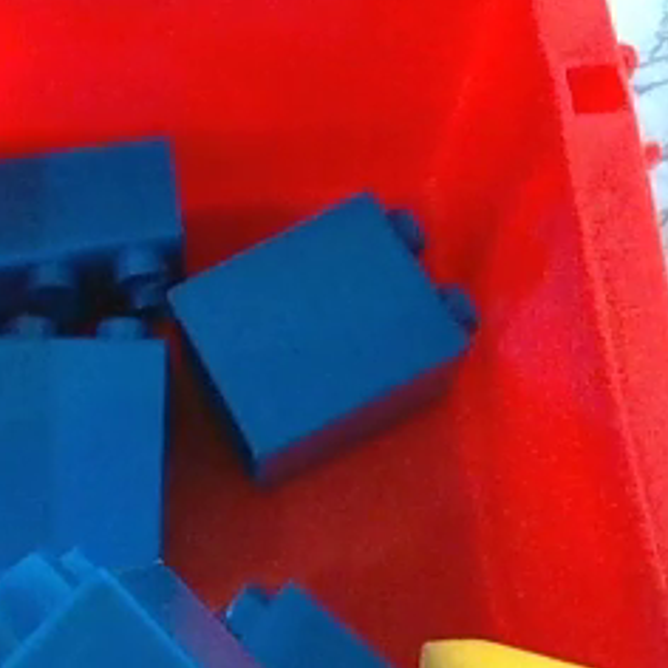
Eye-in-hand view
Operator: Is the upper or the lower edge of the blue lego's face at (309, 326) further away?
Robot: upper
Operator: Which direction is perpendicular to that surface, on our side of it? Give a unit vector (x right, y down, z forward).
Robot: (0.08, -0.30, -0.95)
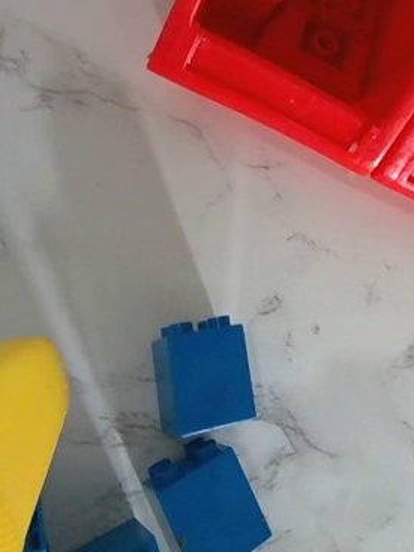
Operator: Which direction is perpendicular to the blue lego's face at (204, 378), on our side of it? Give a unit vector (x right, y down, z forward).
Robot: (0.26, -0.17, -0.95)
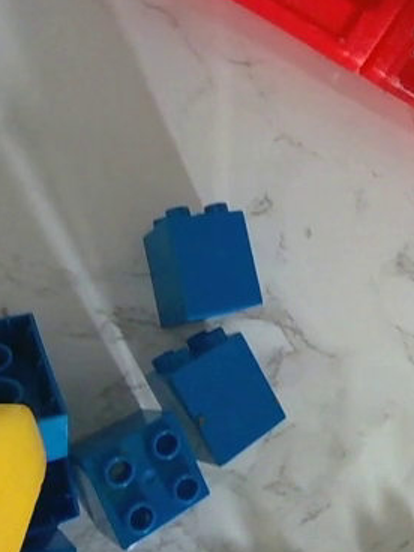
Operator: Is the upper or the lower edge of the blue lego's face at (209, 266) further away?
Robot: upper
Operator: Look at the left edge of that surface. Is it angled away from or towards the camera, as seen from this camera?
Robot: towards
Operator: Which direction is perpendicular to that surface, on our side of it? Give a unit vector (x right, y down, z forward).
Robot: (0.36, -0.17, -0.92)
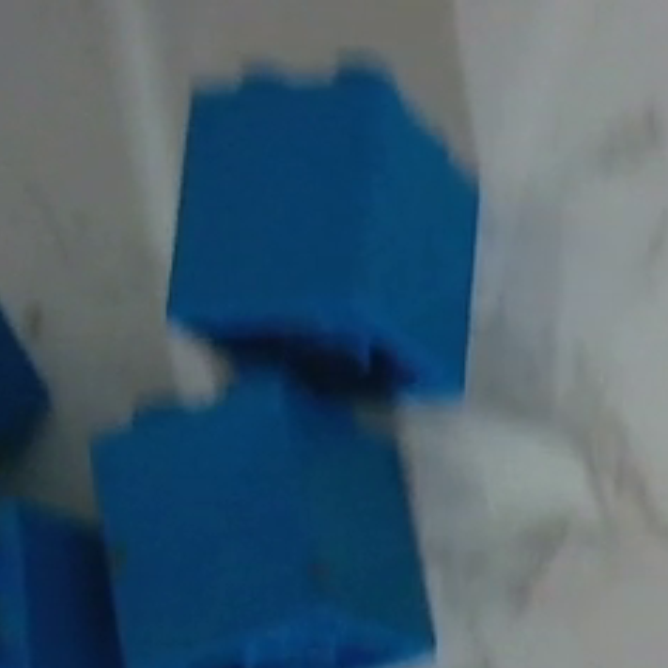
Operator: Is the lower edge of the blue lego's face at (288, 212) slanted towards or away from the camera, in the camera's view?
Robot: towards
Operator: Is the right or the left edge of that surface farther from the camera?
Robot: left
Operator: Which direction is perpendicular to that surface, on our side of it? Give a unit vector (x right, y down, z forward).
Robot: (-0.51, -0.40, -0.76)
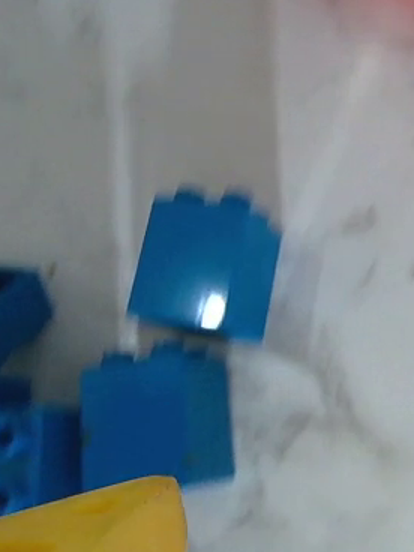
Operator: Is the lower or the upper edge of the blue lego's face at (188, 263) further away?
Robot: upper
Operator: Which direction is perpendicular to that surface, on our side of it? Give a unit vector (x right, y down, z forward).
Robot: (-0.42, -0.26, -0.87)
